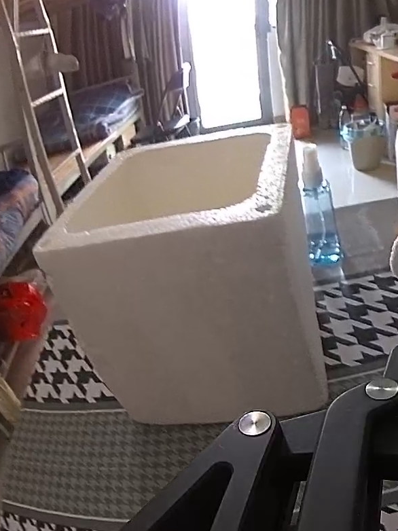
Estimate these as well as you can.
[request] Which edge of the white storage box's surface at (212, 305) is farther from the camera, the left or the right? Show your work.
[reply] Normal (right, down, forward): (-0.19, 0.56, -0.80)
Result: left
